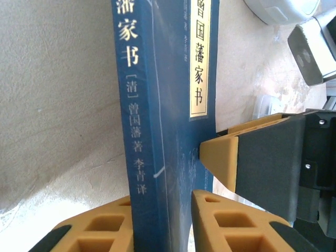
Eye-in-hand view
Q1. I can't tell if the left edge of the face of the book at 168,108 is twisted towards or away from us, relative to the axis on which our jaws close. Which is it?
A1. towards

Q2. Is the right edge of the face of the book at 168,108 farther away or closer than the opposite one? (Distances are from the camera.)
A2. farther away

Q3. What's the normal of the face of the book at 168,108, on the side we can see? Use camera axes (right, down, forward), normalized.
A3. (0.93, 0.01, -0.36)

